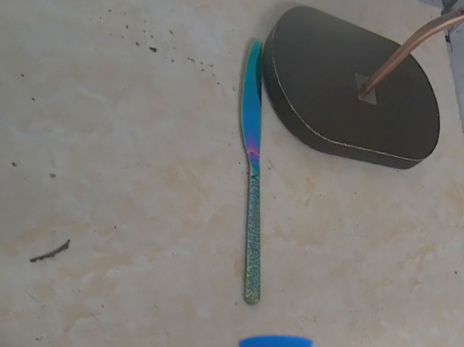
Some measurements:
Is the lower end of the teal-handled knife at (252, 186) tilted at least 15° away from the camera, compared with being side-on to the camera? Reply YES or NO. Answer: NO
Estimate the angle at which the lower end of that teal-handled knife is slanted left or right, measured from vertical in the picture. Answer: 1° right
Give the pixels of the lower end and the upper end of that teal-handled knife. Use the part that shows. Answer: (254, 304) and (251, 40)
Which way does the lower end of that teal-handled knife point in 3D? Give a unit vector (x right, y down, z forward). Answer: x=0.00, y=0.86, z=-0.50
